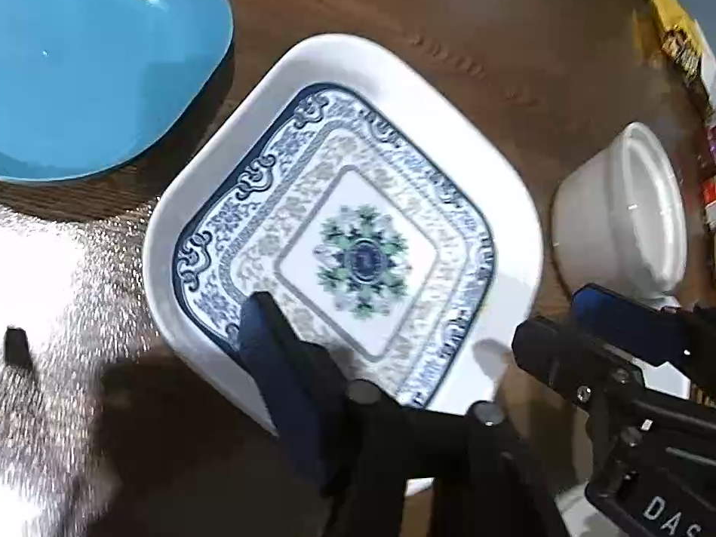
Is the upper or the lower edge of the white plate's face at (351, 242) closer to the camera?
lower
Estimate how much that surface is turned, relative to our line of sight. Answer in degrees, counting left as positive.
-28
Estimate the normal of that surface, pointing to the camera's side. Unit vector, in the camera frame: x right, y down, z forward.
[0.47, -0.16, -0.87]
